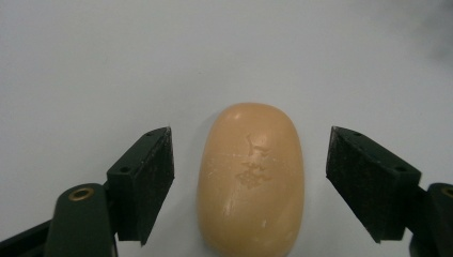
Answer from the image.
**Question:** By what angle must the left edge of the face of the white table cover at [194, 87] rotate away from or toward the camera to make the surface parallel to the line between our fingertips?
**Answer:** turn it 1 deg away from the camera

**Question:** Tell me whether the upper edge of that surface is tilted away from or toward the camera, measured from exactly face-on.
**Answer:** away

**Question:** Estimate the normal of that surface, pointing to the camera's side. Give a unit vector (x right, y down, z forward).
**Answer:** x=0.02, y=-0.51, z=-0.86

